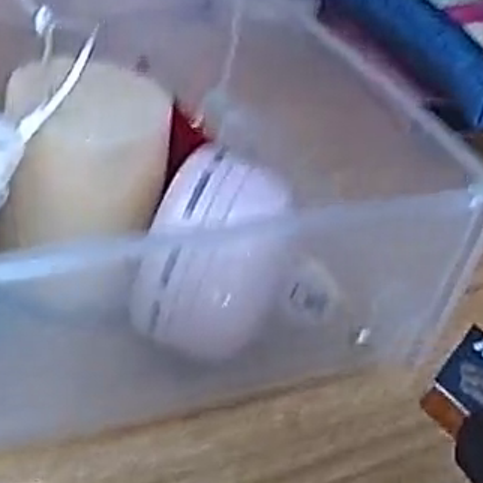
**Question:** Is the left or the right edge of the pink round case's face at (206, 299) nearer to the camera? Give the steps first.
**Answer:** Normal (right, down, forward): x=0.46, y=0.68, z=-0.57
Result: Left.

